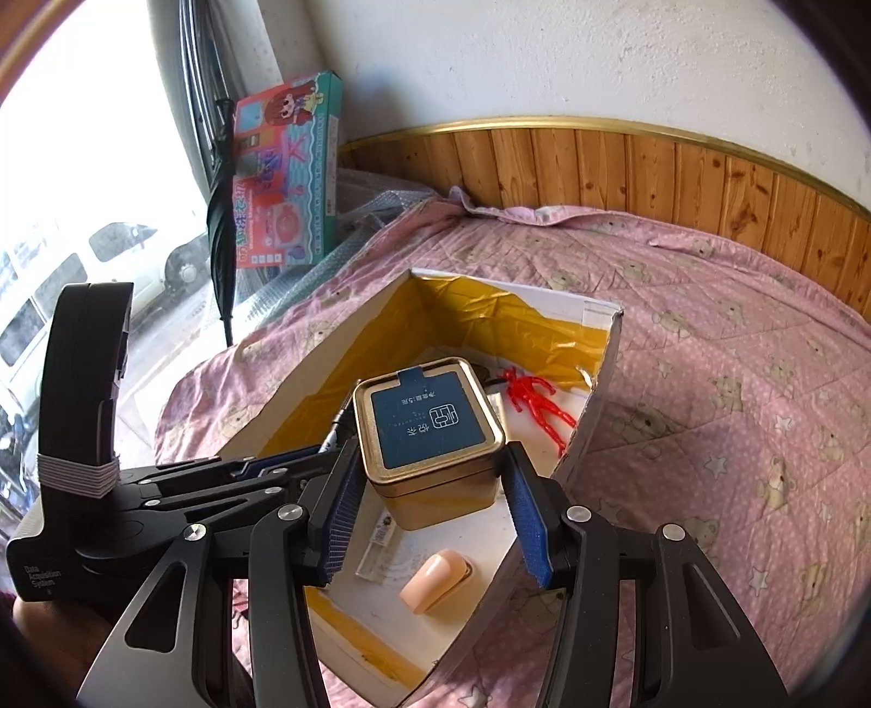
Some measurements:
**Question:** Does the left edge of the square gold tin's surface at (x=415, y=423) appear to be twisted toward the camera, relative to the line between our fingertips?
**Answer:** nope

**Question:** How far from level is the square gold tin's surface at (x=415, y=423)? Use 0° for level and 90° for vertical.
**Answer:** 4°

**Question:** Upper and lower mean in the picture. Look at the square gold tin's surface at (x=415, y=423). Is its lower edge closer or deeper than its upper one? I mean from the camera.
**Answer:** closer

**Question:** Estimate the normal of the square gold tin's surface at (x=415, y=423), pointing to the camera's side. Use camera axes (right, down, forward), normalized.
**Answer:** x=-0.13, y=-0.70, z=-0.70

